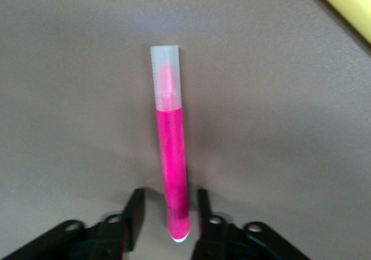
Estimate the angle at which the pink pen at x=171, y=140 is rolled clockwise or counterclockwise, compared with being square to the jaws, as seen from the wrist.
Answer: 3° counterclockwise
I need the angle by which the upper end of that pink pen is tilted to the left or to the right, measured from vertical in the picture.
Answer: 5° to the left
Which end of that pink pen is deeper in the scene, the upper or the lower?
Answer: The lower end
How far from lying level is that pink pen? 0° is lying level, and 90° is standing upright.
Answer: 2°
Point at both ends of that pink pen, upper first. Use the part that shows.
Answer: x=163, y=45 and x=179, y=242
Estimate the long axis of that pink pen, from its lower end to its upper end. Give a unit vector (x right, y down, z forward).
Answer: (-0.06, -0.94, -0.33)
